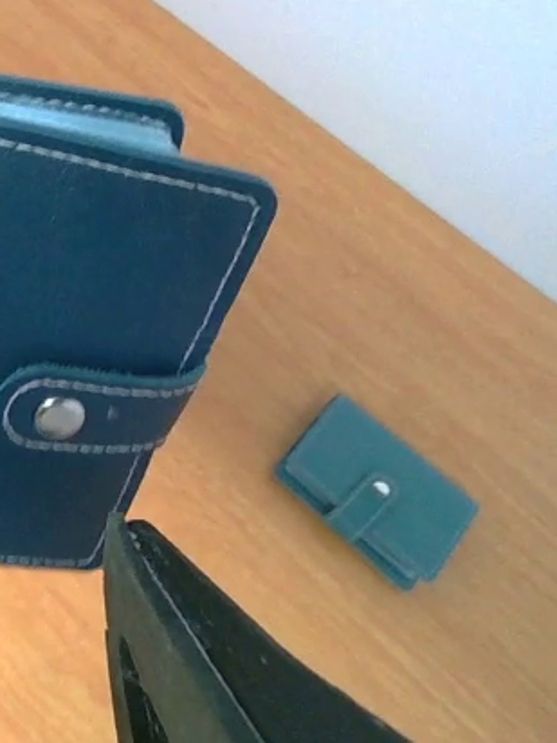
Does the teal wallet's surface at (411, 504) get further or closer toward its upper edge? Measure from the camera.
further
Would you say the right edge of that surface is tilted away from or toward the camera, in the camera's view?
away
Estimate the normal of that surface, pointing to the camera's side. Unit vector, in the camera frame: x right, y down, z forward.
x=0.38, y=-0.42, z=-0.82
